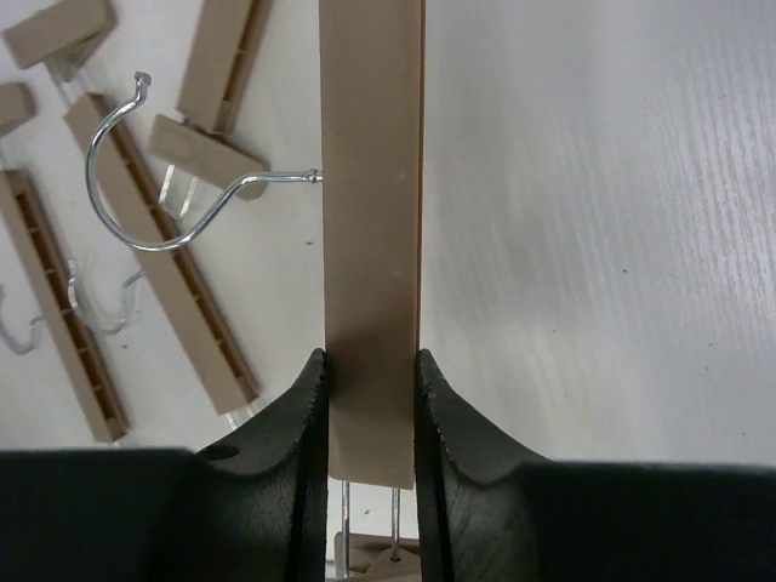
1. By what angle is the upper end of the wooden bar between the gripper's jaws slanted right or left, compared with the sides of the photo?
0°.
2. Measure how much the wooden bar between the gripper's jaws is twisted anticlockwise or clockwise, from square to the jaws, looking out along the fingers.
0°.
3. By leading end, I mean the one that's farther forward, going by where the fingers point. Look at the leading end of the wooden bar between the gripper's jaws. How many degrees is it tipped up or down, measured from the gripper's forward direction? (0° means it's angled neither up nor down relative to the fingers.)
Up by 56°.
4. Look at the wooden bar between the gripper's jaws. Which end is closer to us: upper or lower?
The upper end.
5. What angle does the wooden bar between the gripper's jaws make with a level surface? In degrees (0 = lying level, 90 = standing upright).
0°.
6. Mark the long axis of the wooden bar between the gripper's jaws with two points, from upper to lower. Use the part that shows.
<373, 0> and <371, 488>
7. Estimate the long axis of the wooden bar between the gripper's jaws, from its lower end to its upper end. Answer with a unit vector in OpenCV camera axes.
x=0.01, y=-0.96, z=-0.27
